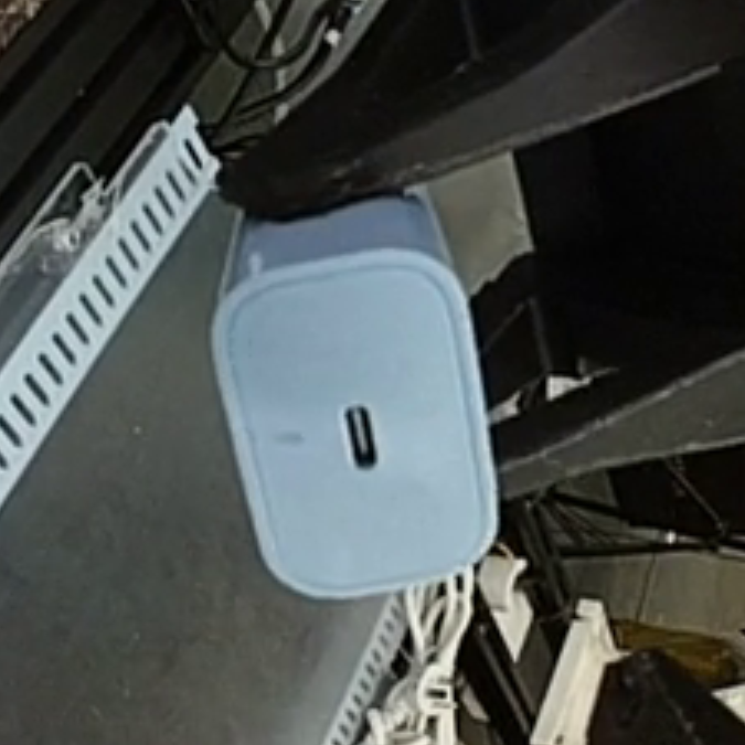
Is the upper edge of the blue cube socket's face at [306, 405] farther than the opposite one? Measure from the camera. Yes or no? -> no
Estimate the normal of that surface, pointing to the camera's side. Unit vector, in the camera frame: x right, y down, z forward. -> [0.05, 0.44, -0.90]
